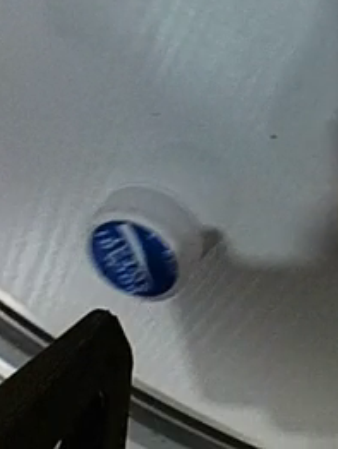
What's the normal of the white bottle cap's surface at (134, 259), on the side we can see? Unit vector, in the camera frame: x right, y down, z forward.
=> (-0.33, 0.43, -0.84)
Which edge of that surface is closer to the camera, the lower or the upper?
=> Upper.
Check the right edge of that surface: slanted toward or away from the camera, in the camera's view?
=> Toward.
